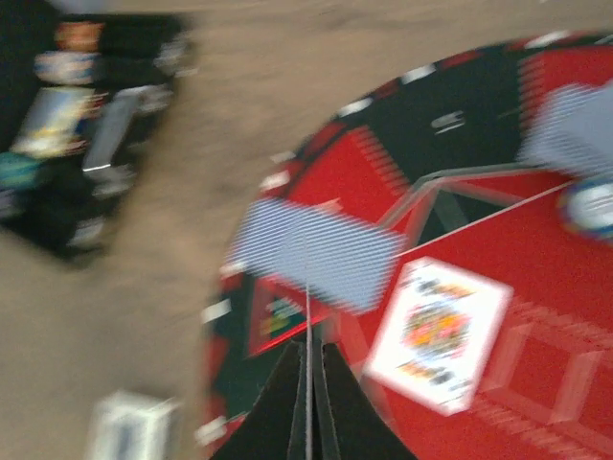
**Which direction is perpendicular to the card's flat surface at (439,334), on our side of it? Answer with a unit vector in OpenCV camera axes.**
x=-0.38, y=-0.26, z=-0.89

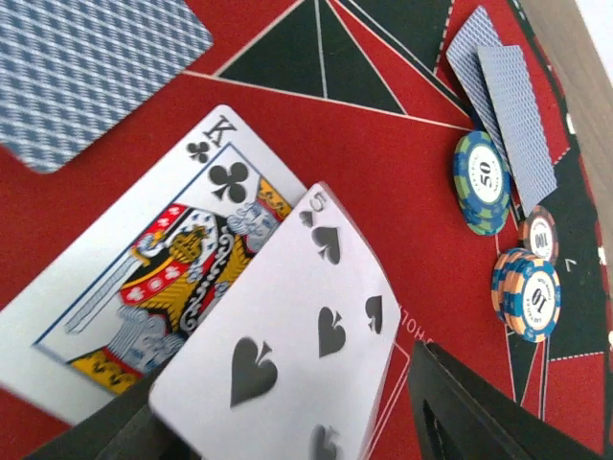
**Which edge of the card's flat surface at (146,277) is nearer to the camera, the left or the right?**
The left edge

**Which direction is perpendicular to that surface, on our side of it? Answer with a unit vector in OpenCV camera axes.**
x=0.55, y=-0.09, z=-0.83

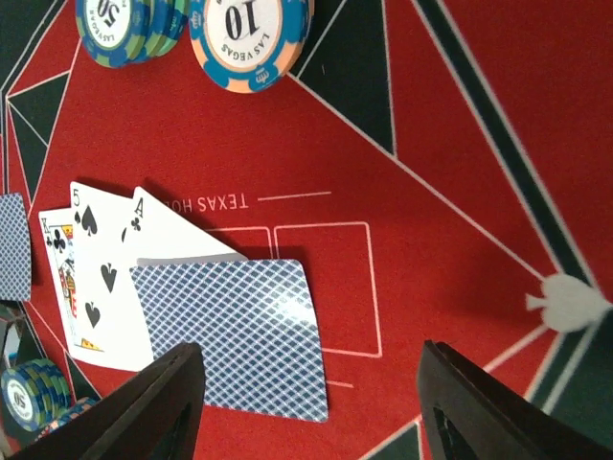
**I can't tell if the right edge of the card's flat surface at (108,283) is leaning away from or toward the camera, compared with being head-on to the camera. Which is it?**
Toward the camera

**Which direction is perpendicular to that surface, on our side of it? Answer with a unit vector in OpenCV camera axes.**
x=-0.48, y=0.18, z=-0.86

